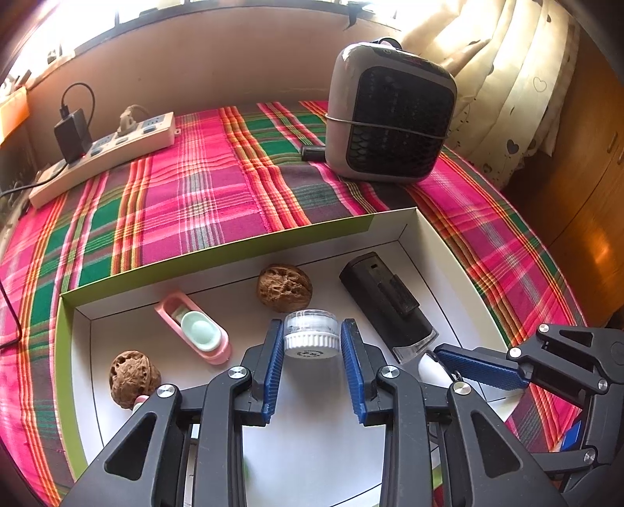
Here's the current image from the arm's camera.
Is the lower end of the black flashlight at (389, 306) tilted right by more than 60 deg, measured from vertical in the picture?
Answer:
No.
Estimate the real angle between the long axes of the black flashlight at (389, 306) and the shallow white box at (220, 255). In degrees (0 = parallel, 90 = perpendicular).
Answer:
81 deg.
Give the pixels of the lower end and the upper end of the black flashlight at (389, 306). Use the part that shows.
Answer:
(423, 355) and (353, 258)
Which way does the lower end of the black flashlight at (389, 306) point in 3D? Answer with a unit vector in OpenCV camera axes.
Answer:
(0.50, 0.73, -0.47)
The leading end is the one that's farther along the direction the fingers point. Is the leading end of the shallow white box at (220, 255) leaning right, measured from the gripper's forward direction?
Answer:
Yes.
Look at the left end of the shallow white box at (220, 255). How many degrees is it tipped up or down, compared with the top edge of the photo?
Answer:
Down by 14 deg.
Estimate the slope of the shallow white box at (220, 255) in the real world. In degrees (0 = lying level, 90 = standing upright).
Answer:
1 deg.
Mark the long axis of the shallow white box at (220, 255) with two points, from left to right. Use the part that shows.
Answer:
(62, 302) and (386, 218)
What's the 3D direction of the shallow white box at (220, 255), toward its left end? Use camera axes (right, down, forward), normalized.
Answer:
(-0.92, 0.23, -0.31)
